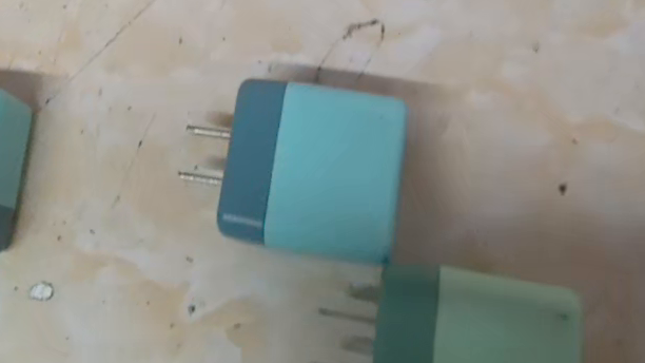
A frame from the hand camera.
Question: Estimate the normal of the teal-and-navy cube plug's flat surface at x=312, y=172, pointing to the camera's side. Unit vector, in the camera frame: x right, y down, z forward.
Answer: [-0.08, -0.14, -0.99]

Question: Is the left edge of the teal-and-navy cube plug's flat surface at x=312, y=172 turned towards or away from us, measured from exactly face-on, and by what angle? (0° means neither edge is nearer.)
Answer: Away from us by 5 degrees.

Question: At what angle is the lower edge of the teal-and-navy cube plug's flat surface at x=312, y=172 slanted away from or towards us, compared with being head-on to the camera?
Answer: Towards us by 9 degrees.

